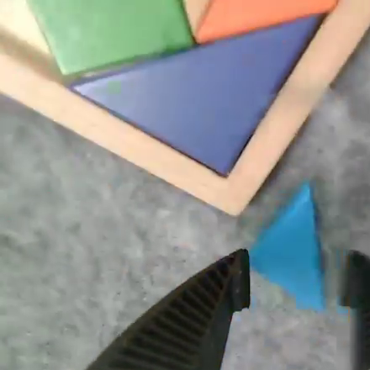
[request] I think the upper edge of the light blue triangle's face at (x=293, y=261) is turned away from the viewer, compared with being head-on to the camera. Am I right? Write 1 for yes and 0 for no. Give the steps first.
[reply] Normal (right, down, forward): (-0.23, 0.38, -0.89)
Result: 0
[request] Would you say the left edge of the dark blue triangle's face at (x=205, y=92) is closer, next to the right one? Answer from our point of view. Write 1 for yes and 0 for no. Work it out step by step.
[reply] Normal (right, down, forward): (-0.18, 0.39, -0.90)
Result: 0
